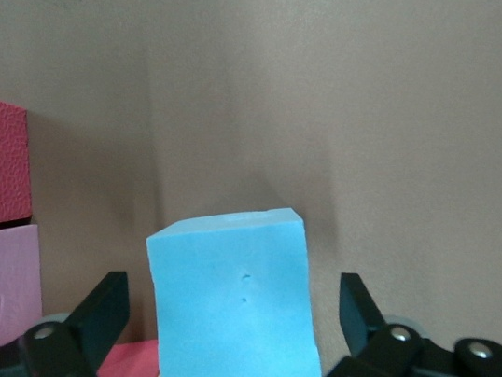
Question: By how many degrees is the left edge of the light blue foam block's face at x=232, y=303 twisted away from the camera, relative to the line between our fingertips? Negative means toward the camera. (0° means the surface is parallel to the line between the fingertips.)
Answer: 0

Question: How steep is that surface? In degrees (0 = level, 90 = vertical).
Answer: 3 deg

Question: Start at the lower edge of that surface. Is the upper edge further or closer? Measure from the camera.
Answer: closer

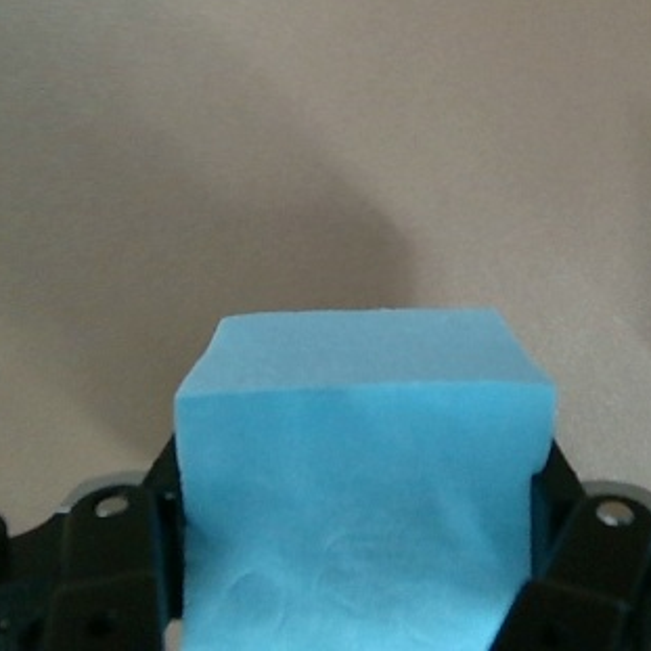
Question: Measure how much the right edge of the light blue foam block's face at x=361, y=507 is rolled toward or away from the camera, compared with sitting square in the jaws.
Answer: 6 deg away

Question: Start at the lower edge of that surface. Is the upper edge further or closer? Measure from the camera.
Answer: closer

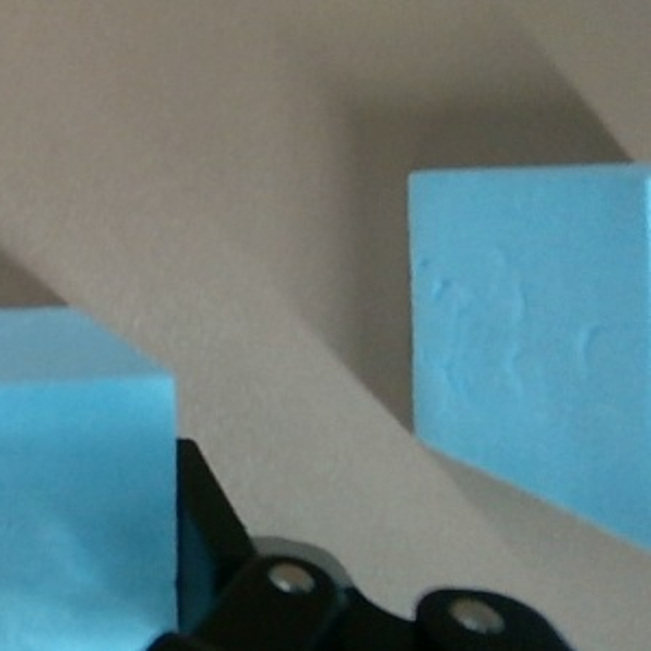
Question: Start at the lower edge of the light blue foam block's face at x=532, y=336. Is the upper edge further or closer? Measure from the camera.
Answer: closer

